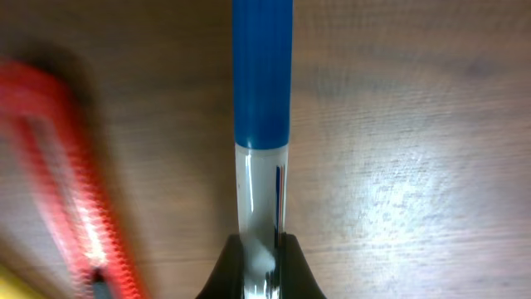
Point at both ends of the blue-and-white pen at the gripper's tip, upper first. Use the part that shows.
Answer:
264,0 and 260,298
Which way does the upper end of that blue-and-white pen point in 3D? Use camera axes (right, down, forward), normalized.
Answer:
(0.01, -0.96, -0.27)
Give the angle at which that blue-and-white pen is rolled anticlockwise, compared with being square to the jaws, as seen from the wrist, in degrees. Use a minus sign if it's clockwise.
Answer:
0
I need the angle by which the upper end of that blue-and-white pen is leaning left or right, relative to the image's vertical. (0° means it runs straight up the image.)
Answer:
right by 1°
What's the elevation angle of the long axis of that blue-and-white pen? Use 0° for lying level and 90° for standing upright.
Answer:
8°
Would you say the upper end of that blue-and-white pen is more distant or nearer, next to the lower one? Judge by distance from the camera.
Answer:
nearer
